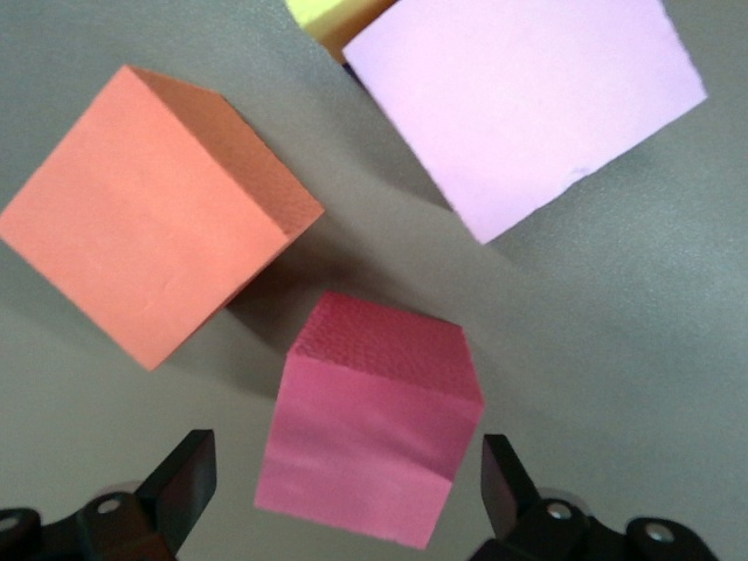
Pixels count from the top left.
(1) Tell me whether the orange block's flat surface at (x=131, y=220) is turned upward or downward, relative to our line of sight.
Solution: down
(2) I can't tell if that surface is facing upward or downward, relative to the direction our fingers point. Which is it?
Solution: down
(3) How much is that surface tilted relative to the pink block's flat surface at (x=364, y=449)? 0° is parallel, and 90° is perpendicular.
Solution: 1 degree
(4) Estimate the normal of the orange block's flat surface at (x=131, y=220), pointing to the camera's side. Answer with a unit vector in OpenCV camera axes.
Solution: x=-0.07, y=0.29, z=-0.95
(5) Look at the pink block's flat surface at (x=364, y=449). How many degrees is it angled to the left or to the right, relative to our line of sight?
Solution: left by 6 degrees
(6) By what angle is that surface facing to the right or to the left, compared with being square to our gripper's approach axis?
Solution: left by 3 degrees
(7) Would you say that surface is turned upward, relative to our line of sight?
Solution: no
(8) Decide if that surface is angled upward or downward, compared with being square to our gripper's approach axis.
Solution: down
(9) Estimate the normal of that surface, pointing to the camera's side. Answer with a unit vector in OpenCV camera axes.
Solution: x=-0.06, y=0.27, z=-0.96
